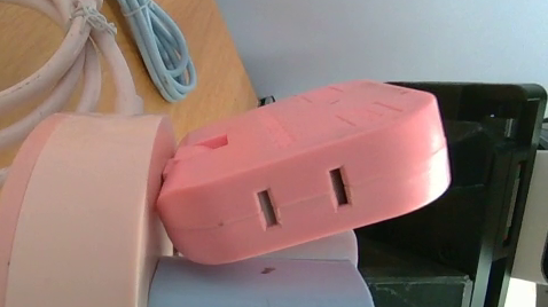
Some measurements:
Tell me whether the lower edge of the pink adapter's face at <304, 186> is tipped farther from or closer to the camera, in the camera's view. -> farther from the camera
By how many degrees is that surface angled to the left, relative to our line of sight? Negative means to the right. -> -8
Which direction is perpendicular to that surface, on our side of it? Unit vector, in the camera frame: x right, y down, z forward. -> (0.07, 0.11, -0.99)
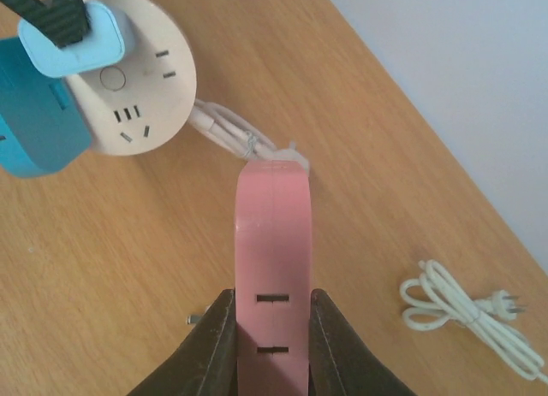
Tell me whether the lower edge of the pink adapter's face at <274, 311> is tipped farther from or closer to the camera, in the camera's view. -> farther from the camera
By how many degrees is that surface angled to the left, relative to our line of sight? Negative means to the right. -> 0
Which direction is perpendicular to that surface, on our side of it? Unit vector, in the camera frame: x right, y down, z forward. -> (0.01, 0.20, -0.98)
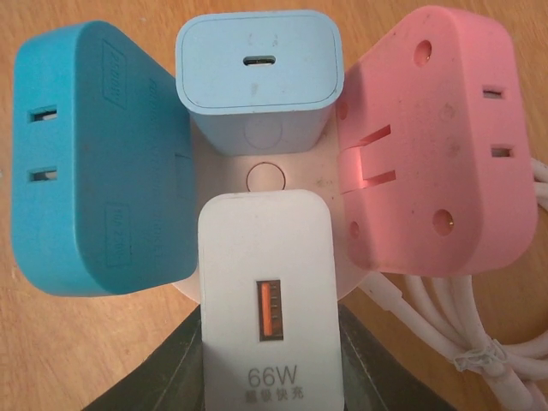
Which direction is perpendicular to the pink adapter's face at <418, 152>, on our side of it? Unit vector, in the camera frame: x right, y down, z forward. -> (-0.95, 0.03, -0.31)
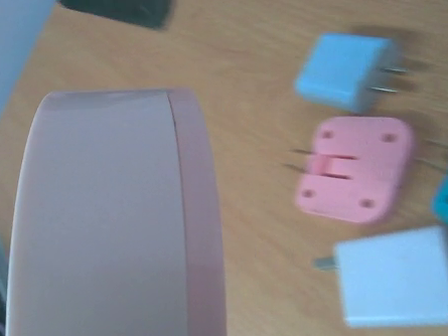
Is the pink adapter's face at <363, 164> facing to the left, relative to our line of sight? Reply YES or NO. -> YES
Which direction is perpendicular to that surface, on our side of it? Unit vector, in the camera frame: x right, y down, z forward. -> (-0.54, -0.31, -0.79)
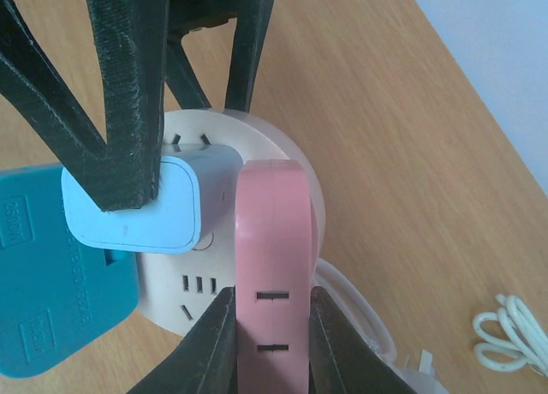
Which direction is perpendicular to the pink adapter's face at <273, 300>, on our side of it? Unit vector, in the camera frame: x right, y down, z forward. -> (0.01, 0.05, -1.00)
